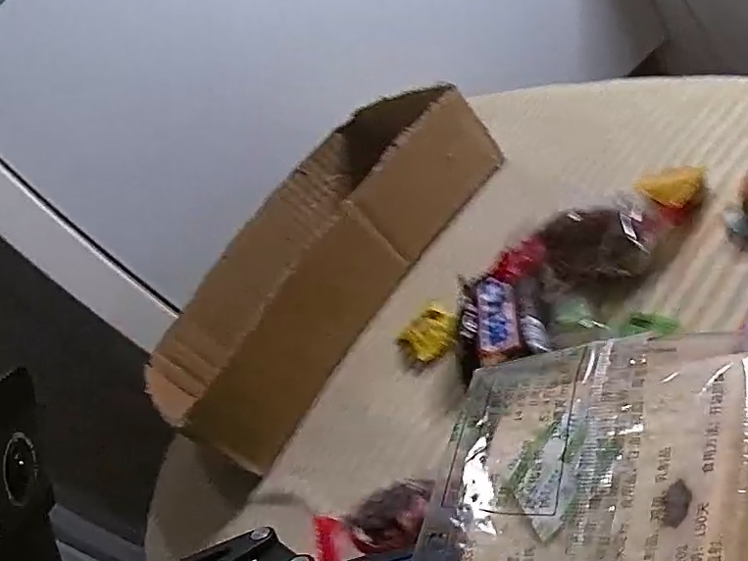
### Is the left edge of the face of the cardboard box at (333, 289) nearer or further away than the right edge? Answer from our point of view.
nearer

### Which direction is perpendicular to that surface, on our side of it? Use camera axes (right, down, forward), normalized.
(0.51, 0.17, -0.84)

